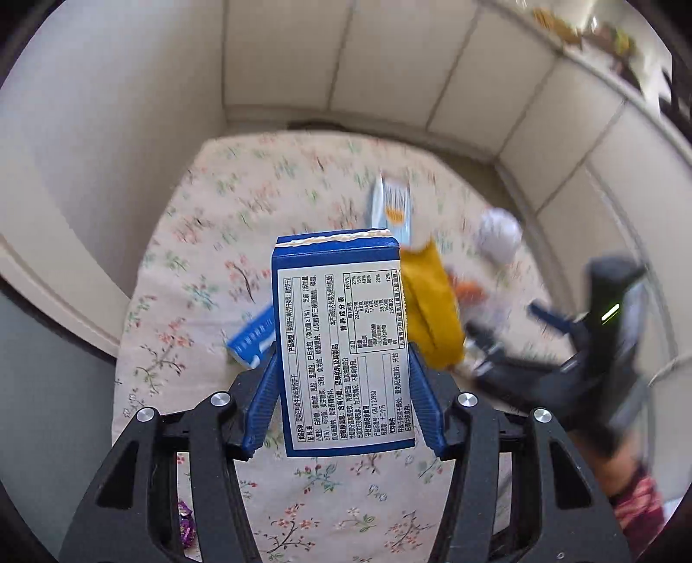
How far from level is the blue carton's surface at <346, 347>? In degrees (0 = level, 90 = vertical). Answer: 22°.
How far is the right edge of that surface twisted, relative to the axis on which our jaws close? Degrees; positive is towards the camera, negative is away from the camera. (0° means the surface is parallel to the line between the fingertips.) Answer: 0
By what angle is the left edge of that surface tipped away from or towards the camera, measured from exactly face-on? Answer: 1° towards.
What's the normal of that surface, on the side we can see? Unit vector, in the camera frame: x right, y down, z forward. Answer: [0.01, -0.18, -0.98]
